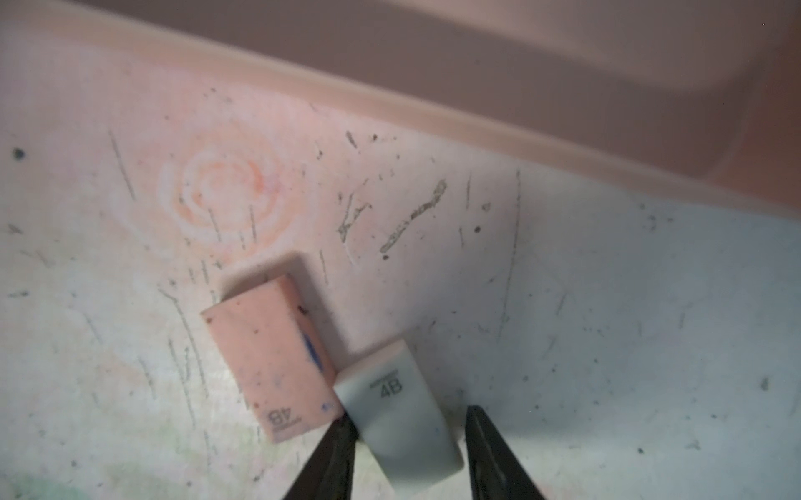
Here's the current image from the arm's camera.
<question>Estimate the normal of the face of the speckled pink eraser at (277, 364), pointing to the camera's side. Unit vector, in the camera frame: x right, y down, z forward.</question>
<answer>[0.04, 0.14, -0.99]</answer>
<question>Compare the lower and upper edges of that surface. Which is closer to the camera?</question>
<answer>the upper edge</answer>
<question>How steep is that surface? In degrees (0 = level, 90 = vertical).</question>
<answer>1°</answer>
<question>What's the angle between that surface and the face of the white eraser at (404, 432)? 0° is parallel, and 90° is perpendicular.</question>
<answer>0°</answer>
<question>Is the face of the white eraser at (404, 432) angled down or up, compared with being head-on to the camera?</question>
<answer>down</answer>
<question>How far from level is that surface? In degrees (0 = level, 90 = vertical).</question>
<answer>1°</answer>
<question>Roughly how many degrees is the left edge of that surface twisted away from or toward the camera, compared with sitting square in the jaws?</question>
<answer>toward the camera by 3°</answer>
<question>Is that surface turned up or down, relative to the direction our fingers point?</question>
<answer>up</answer>
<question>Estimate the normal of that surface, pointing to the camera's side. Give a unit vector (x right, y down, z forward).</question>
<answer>[0.04, 0.14, -0.99]</answer>
